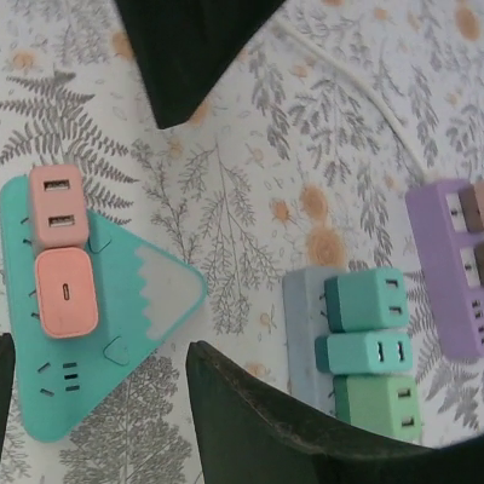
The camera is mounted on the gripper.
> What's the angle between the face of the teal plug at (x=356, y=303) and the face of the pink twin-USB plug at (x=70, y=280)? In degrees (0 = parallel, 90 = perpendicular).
78°
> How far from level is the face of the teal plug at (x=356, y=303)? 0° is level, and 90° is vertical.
89°
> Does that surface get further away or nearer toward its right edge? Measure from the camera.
nearer
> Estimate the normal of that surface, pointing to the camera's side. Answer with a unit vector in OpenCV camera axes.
x=-0.79, y=-0.12, z=-0.60
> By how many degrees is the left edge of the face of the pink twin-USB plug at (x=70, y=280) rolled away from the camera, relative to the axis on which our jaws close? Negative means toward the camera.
-10
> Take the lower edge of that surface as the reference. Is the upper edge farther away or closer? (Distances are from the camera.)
farther away
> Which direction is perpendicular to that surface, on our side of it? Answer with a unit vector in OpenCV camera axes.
x=0.43, y=-0.23, z=-0.87
